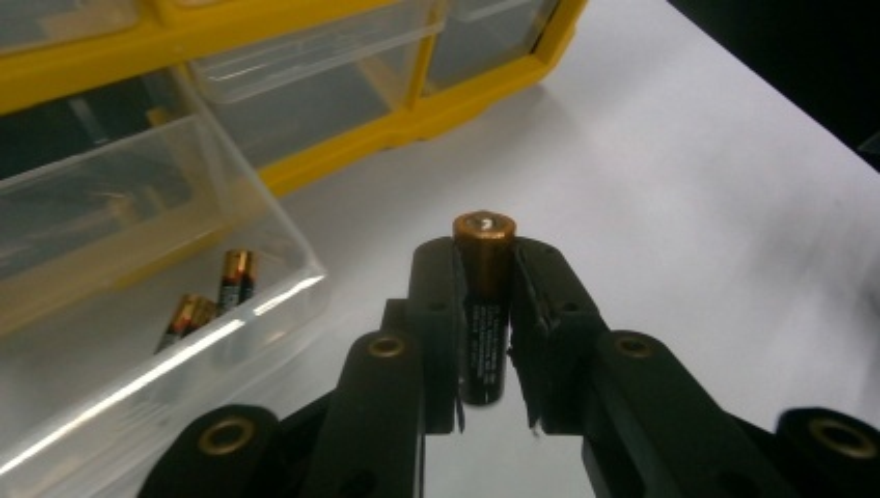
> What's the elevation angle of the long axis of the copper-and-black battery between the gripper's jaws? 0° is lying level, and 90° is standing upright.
43°
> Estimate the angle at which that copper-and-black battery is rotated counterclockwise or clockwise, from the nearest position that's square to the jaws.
0°
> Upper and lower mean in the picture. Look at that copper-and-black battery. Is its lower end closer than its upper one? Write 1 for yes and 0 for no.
0
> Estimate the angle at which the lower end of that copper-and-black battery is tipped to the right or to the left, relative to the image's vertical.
2° left
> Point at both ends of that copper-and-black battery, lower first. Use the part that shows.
<482, 404> and <490, 212>
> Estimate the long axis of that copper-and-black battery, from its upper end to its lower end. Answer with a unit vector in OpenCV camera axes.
(-0.01, 0.95, 0.30)
